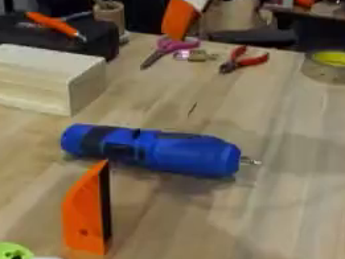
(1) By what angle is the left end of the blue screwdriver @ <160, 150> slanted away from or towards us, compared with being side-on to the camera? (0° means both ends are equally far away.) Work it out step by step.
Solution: Ends: left <61, 137>; right <259, 164>
Axis, right to left (right, down, forward): [-0.96, -0.12, 0.24]
Result: 16° away
